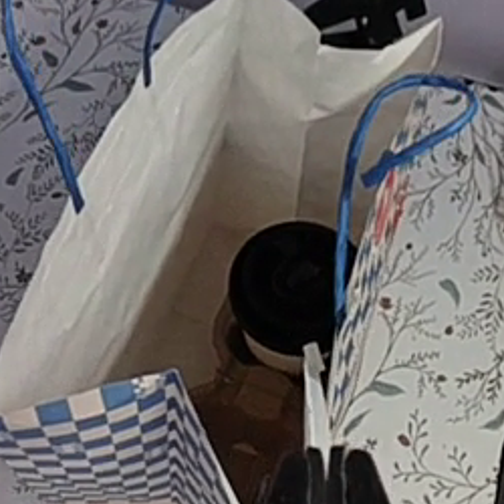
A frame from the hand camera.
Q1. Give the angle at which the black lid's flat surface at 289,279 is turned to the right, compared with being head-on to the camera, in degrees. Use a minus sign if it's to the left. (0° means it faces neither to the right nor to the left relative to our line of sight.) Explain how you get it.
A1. Normal (right, down, forward): x=-0.06, y=-0.44, z=-0.89
Result: -1

